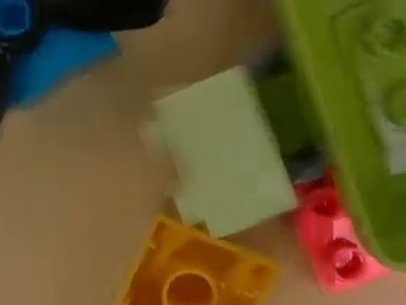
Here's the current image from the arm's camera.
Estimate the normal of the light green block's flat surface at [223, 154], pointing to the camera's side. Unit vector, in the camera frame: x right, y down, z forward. (0.00, 0.05, -1.00)
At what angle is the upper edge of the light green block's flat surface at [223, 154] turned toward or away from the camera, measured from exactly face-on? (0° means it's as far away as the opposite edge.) 3 degrees toward
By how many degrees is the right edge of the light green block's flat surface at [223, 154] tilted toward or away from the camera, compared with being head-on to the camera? 2 degrees away
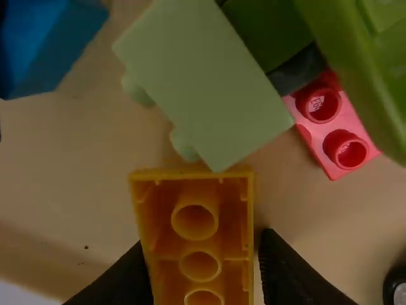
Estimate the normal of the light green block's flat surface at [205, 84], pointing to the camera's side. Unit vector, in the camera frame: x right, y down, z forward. (-0.11, 0.35, -0.93)
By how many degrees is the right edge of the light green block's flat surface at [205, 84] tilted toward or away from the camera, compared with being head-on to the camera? 6 degrees toward
